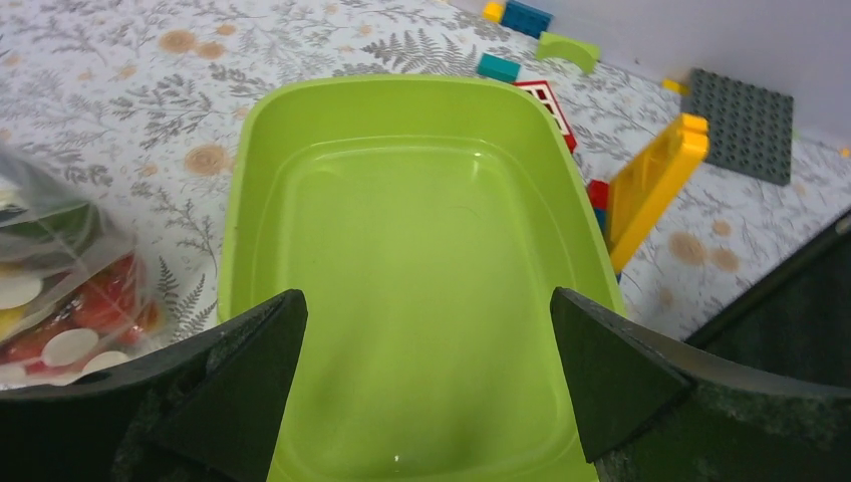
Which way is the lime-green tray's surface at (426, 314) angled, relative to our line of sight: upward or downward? up
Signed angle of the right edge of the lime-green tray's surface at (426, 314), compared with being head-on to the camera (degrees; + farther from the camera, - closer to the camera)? 6
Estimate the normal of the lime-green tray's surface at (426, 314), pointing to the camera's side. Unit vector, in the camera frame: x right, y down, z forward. [0.09, -0.47, -0.88]
